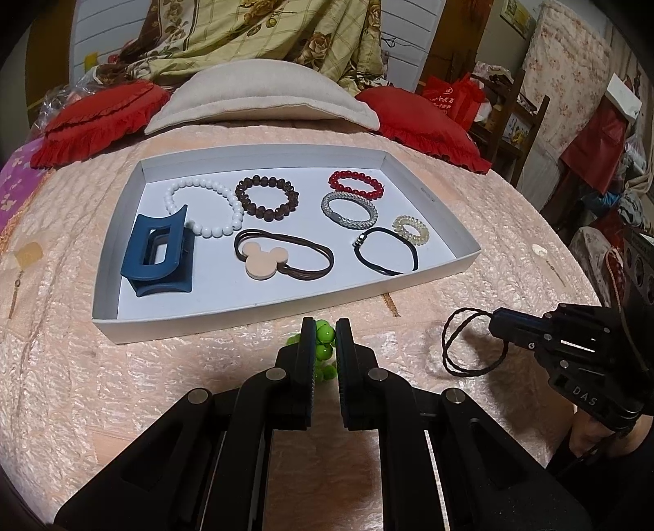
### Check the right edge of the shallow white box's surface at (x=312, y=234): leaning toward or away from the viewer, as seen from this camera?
away

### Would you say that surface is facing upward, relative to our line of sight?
yes

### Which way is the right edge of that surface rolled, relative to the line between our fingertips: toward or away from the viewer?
away

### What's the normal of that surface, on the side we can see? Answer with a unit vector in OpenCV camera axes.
(0.22, -0.63, -0.74)

